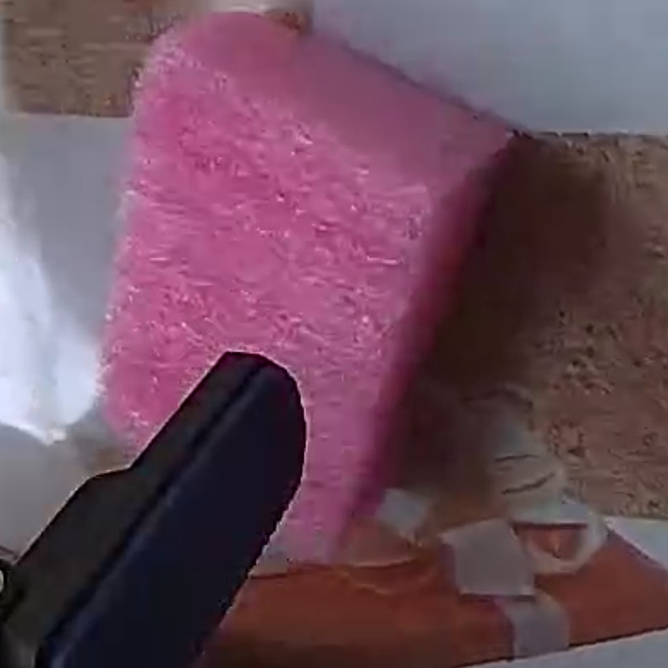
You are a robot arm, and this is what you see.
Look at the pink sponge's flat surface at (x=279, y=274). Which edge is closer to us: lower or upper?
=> upper
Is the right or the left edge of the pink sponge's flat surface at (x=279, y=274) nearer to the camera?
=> right
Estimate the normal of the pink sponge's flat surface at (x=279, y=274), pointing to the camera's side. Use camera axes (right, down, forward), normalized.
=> x=-0.50, y=0.43, z=-0.76
